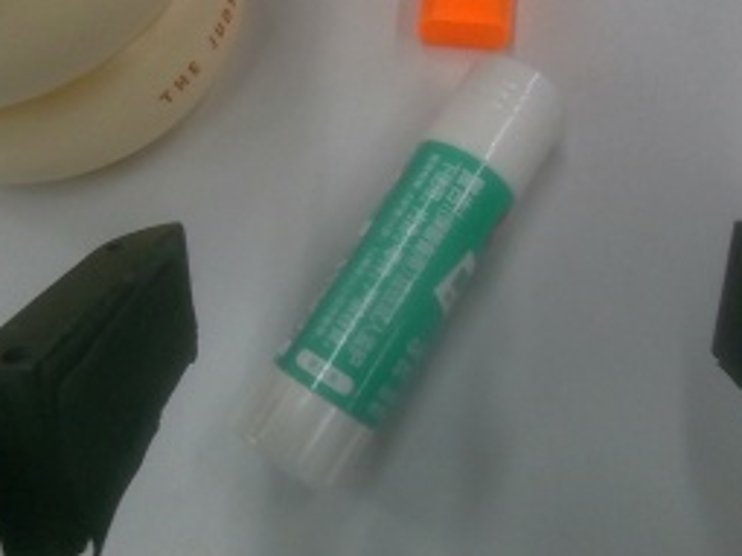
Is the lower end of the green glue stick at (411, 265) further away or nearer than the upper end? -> nearer
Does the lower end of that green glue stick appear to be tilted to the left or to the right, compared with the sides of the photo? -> to the left
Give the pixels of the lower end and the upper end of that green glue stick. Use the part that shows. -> (283, 467) and (534, 70)
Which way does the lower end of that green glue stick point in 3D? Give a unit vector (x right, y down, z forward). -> [-0.54, 0.83, -0.15]
